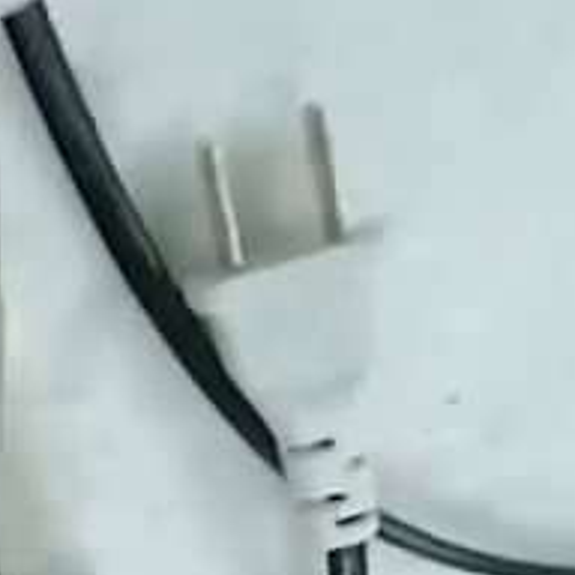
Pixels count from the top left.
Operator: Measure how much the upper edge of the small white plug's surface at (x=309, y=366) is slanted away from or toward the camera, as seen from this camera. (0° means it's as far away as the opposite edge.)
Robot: Toward by 15°
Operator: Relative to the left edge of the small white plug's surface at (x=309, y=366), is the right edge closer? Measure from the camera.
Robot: No
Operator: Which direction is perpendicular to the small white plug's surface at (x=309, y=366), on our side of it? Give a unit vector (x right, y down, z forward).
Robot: (0.21, 0.21, -0.96)
